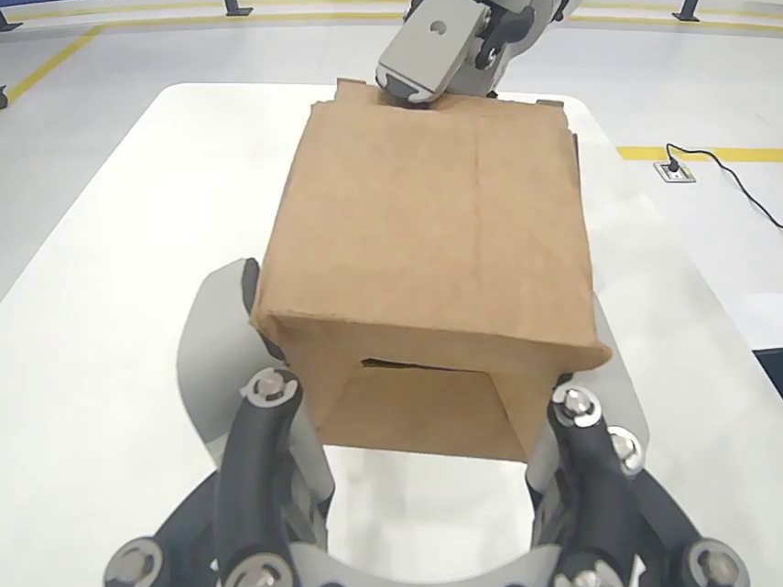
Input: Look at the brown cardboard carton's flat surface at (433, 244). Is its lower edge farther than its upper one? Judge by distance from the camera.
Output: no
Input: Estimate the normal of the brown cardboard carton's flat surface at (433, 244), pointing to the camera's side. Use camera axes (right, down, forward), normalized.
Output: x=-0.01, y=-0.51, z=-0.86
